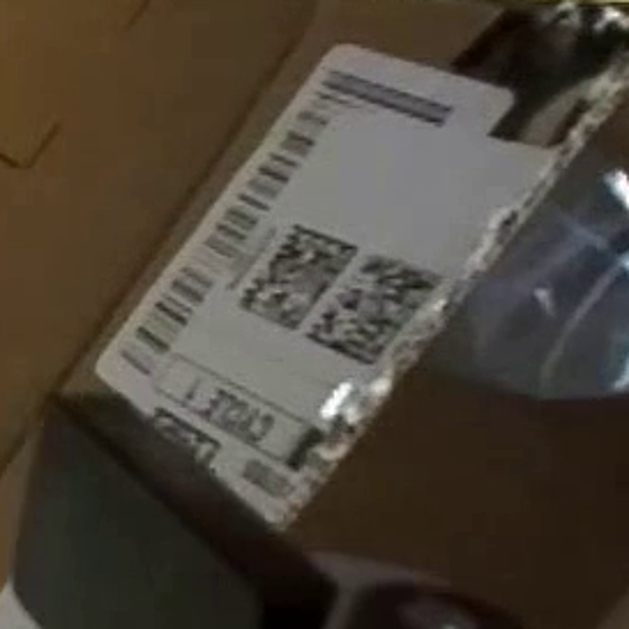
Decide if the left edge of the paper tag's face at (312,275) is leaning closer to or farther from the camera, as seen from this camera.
farther
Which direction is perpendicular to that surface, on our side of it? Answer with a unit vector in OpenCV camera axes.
x=-0.68, y=-0.47, z=-0.57
